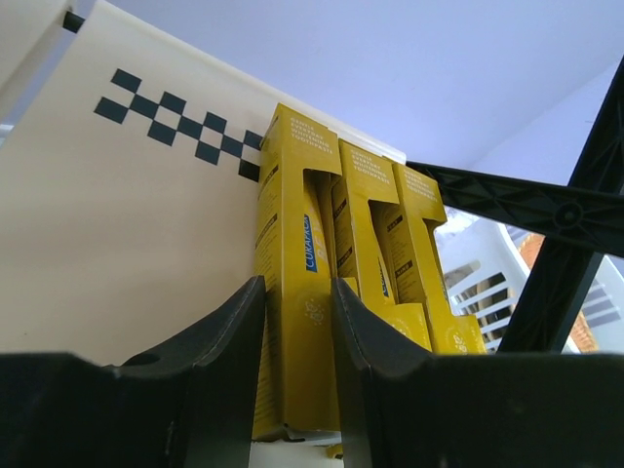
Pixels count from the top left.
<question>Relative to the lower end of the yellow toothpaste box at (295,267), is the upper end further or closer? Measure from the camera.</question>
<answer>Further.</answer>
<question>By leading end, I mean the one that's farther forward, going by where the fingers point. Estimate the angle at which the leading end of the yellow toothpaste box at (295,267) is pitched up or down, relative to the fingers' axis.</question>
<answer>Up by 2 degrees.</answer>
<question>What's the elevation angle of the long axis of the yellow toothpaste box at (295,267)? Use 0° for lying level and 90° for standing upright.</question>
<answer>3 degrees.</answer>
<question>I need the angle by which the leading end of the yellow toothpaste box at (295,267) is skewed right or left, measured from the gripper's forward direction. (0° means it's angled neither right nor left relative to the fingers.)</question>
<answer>Left by 2 degrees.</answer>
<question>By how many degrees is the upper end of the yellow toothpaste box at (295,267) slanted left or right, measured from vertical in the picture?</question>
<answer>0 degrees.</answer>
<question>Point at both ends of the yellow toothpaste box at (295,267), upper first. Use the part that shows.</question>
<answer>(295,105) and (296,438)</answer>
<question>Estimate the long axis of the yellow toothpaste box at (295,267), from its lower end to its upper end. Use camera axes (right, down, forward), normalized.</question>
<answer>(-0.03, -0.79, 0.62)</answer>
